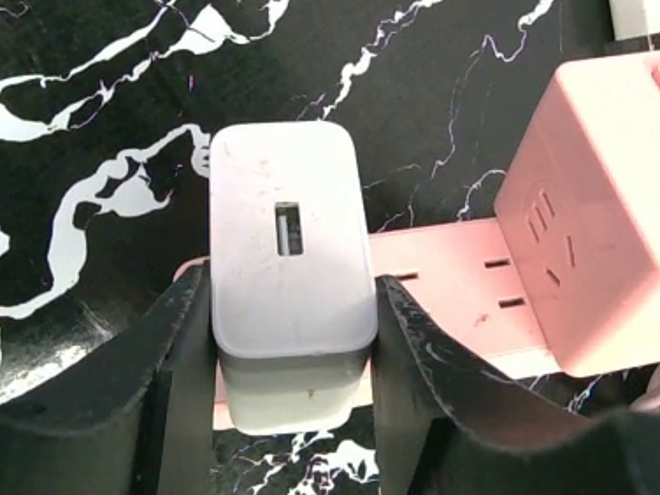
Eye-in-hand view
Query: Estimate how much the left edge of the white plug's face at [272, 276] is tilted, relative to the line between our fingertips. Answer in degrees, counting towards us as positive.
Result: 3
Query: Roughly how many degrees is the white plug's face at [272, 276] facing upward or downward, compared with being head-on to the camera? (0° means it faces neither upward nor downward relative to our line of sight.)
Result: 26° up
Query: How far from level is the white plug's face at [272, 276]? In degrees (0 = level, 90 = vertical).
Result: 41°
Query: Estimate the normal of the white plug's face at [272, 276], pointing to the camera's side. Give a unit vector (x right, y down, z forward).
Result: (0.09, -0.47, -0.88)
